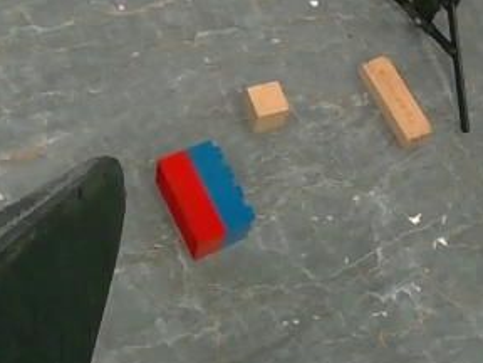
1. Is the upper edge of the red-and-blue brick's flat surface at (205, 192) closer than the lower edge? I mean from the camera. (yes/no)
no
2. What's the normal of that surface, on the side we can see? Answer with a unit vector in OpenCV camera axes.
x=0.11, y=-0.39, z=-0.91
